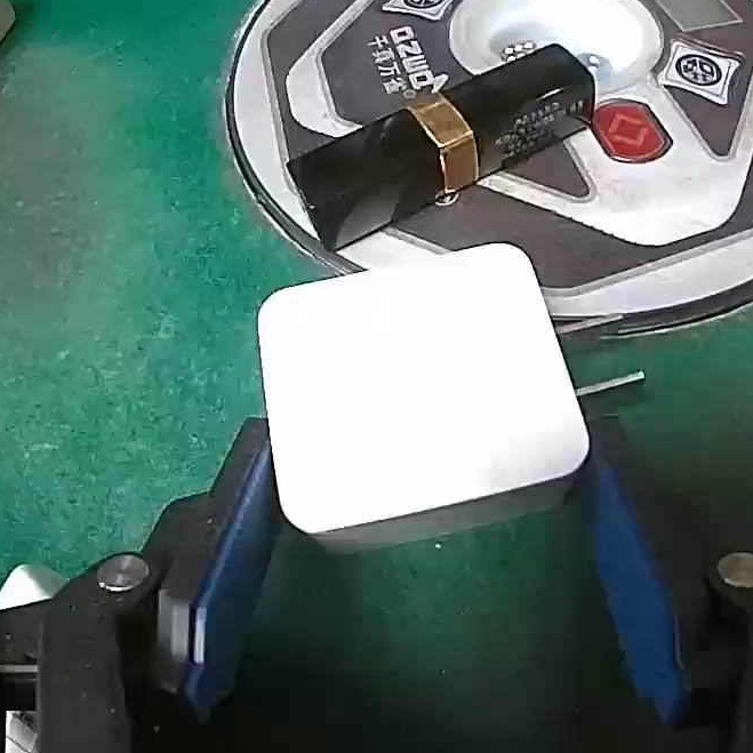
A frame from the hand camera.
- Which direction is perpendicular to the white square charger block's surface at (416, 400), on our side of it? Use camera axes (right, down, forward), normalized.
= (-0.13, -0.38, -0.91)
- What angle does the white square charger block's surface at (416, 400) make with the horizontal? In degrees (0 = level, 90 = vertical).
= 3°.
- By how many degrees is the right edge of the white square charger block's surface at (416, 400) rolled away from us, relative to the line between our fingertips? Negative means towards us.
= -4
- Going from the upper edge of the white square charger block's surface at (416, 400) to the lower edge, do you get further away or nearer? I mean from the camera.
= Nearer.
